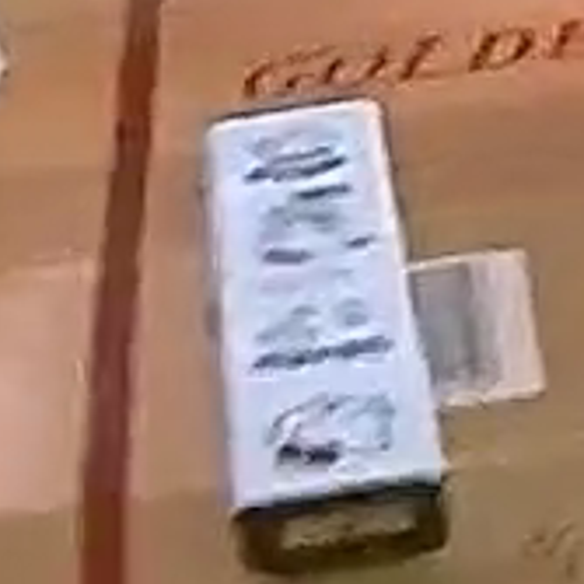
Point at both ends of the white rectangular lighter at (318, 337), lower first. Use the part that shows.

(344, 570) and (296, 105)

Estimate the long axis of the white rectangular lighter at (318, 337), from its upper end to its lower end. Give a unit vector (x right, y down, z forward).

(0.06, 0.64, -0.76)

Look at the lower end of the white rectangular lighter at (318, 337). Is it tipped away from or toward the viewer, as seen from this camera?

Toward the viewer.

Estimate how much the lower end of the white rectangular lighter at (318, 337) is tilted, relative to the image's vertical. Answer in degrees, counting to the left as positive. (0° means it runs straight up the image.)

-6

